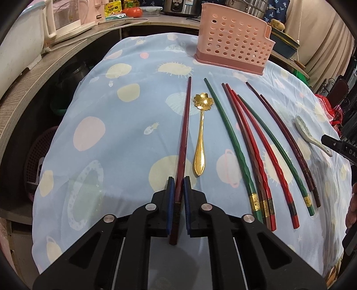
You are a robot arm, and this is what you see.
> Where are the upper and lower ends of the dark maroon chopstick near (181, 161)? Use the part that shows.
(189, 76) and (173, 245)
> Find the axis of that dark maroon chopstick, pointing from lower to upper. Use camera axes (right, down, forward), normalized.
x=0.10, y=-0.84, z=0.53
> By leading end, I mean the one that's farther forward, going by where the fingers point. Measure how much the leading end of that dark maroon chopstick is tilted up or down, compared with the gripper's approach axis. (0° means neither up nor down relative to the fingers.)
42° up
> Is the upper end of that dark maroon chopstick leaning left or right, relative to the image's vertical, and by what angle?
5° right
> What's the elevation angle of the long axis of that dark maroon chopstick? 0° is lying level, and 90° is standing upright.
1°
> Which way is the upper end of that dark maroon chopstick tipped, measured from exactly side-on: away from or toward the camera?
away
